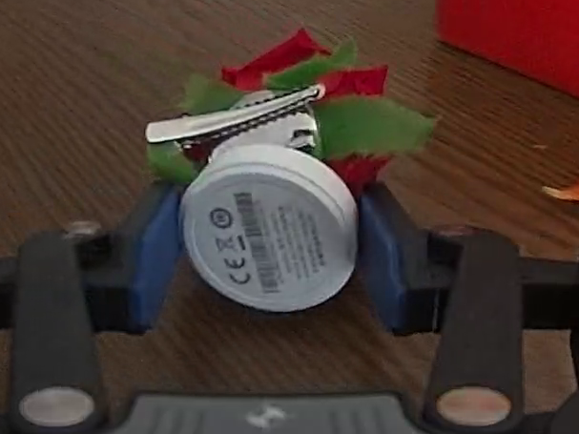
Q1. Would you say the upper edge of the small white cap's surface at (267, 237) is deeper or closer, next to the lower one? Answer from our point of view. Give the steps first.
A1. Normal (right, down, forward): [-0.21, 0.60, -0.77]
Result: Closer.

